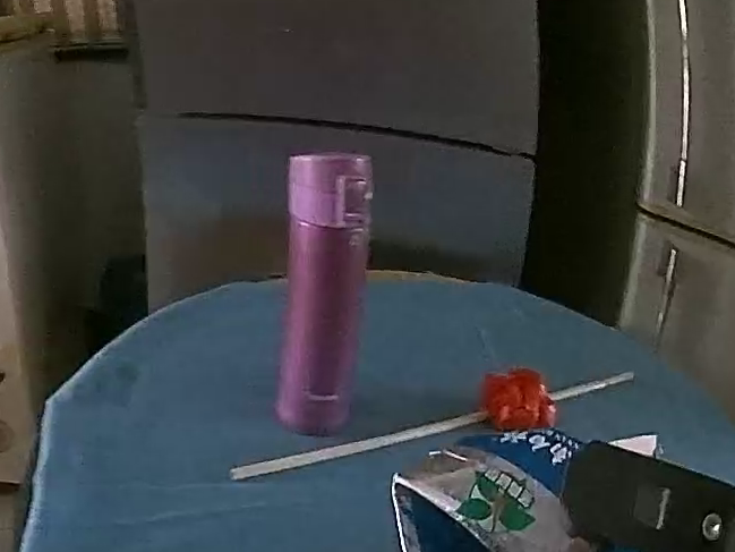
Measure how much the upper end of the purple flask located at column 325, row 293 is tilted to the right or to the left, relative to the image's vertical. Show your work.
Ends: upper column 325, row 151; lower column 313, row 434
Result: 2° to the right.

